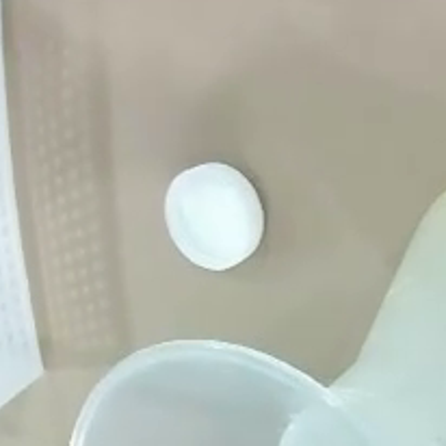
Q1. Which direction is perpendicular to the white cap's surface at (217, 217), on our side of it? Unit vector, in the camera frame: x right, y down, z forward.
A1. x=-0.52, y=0.26, z=-0.81

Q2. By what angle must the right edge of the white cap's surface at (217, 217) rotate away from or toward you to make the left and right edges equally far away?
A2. turn it 33° away from me

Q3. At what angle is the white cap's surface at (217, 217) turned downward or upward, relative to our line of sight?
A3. 18° down

